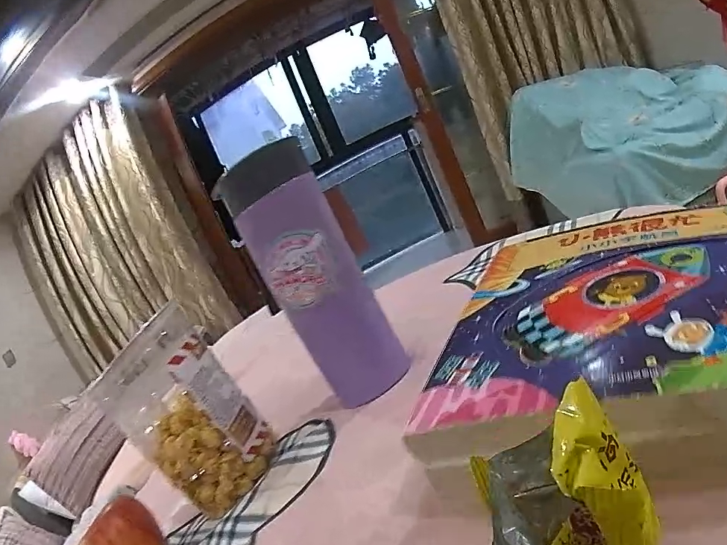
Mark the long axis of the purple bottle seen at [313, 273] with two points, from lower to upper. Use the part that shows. [384, 392] and [251, 151]
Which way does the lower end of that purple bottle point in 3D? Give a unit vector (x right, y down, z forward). (0.49, 0.86, 0.13)
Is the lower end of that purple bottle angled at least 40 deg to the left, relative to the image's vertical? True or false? false
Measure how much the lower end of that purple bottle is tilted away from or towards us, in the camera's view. away from us by 4 deg
